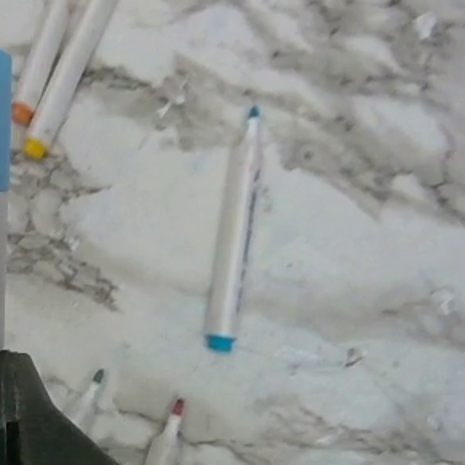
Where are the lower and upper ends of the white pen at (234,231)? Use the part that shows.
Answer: (216,351) and (253,106)
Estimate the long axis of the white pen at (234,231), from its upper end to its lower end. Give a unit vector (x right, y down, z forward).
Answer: [-0.13, 0.97, -0.19]
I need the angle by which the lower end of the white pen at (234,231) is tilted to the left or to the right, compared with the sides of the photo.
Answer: Left by 8°
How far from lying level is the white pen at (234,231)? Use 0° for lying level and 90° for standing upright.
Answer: 0°
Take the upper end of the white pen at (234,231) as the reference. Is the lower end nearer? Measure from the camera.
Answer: Yes
